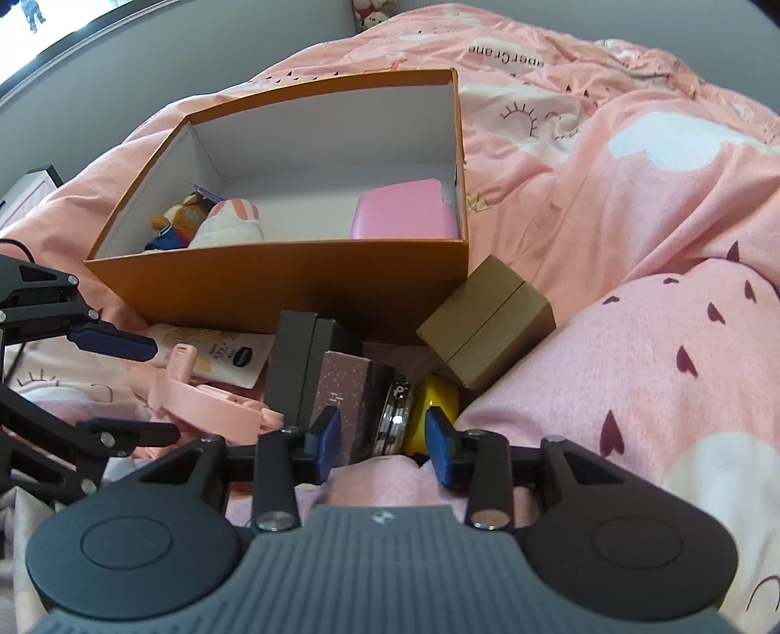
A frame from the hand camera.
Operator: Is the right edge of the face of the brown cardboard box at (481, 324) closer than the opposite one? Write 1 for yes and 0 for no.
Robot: 1
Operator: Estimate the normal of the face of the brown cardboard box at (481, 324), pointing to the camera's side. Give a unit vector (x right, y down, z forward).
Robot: x=-0.46, y=-0.32, z=-0.83
